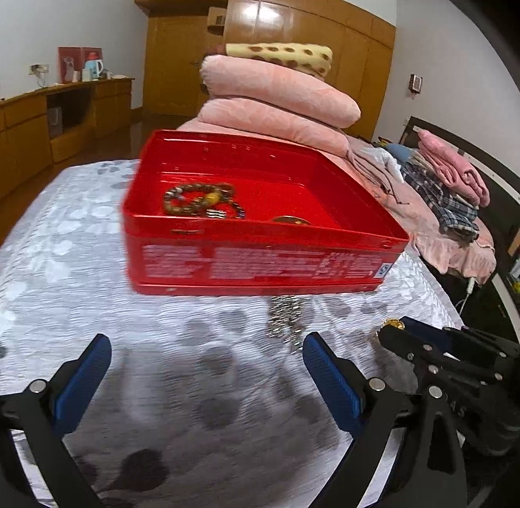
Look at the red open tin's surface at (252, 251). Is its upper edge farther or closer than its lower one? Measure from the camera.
Closer.
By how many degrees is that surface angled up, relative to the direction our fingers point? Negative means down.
-29
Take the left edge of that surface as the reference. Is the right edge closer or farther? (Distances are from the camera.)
Farther.
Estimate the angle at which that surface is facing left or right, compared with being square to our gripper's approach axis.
Right by 5 degrees.
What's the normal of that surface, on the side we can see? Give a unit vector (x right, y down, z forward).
(0.24, 0.66, -0.71)
